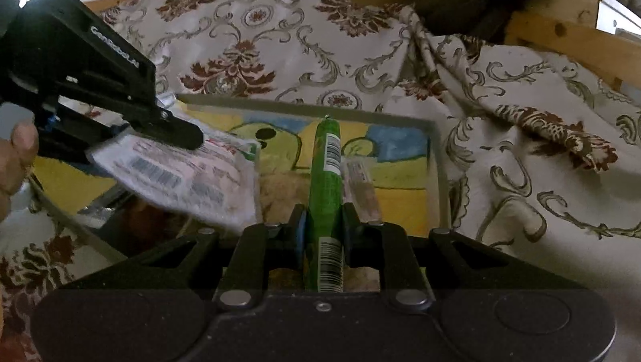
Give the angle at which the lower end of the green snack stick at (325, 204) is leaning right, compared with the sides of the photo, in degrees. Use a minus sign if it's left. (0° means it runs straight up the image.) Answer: -3
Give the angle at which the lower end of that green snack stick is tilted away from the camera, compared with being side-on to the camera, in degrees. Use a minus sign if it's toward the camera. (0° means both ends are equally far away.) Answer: -43
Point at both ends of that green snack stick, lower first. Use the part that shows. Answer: (320, 291) and (329, 117)
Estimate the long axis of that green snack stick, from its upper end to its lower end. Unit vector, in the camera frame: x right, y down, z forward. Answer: [-0.05, 0.73, -0.68]
